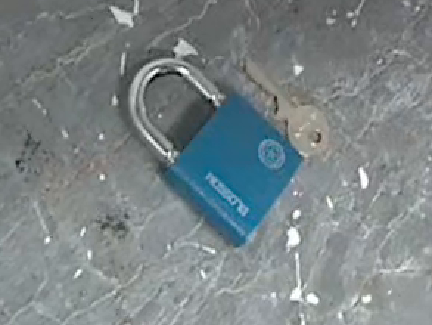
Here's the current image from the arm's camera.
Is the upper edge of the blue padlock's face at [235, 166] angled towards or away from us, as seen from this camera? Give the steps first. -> Normal (right, down, forward): [0.33, -0.31, -0.89]
Result: Away.
